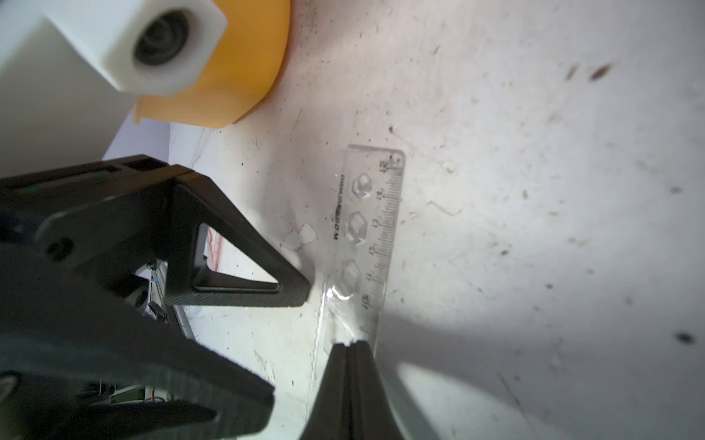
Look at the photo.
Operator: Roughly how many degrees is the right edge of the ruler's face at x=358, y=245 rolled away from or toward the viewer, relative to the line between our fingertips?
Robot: Toward by 46°.
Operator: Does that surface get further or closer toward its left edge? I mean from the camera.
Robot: Further.
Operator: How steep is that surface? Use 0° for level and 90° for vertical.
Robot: 0°.
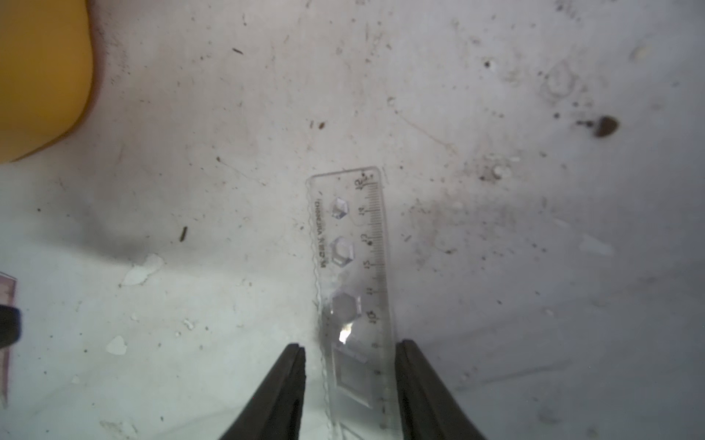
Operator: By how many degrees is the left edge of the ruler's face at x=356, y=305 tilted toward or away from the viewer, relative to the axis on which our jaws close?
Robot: Away by 16°.
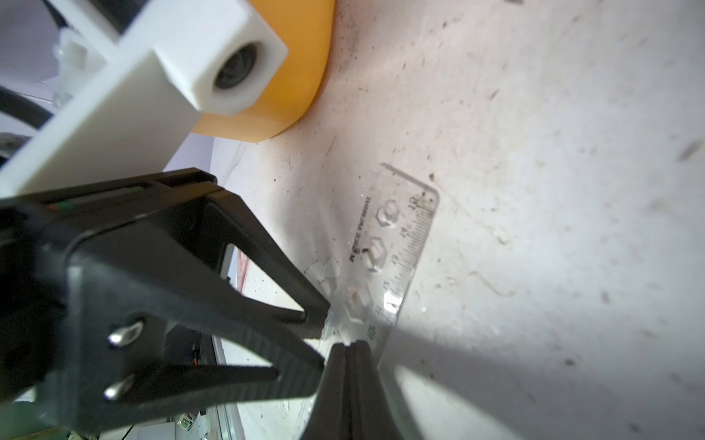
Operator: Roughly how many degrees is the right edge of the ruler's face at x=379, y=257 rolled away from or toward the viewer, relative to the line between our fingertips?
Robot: Toward by 52°.
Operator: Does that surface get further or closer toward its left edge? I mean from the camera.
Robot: Further.
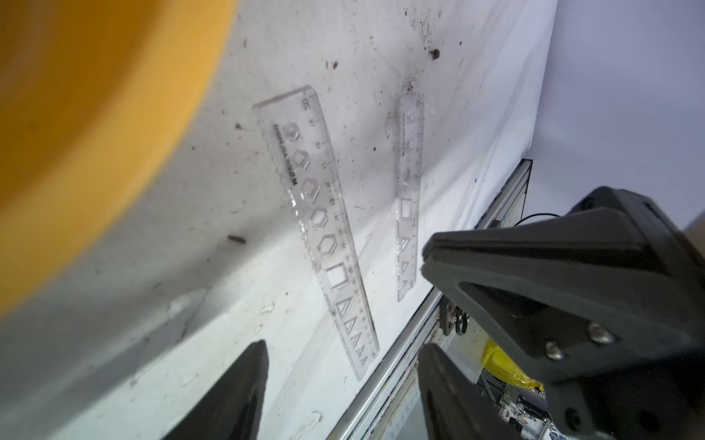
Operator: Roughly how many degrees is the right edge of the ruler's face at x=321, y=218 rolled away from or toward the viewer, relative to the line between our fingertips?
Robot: Away by 45°.
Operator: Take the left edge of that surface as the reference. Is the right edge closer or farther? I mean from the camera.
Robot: Farther.
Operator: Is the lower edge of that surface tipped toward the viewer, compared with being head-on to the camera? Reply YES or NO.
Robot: NO
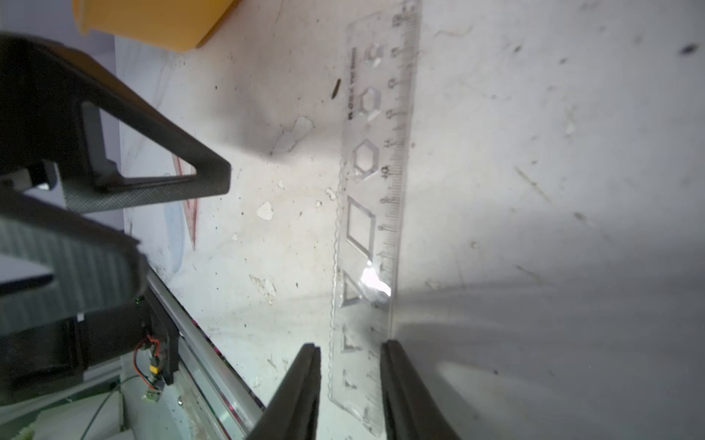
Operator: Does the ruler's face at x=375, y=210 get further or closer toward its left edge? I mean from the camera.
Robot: Further.
